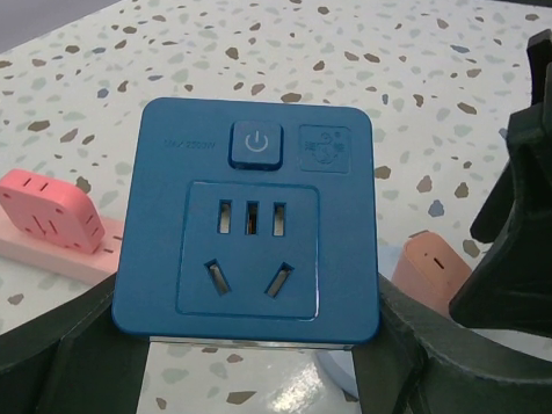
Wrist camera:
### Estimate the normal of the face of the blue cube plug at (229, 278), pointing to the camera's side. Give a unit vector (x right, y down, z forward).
[0.03, -0.33, -0.94]

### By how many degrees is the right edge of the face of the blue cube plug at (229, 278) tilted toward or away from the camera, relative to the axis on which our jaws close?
1 deg away from the camera.

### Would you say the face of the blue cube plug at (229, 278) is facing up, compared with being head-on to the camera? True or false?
True.

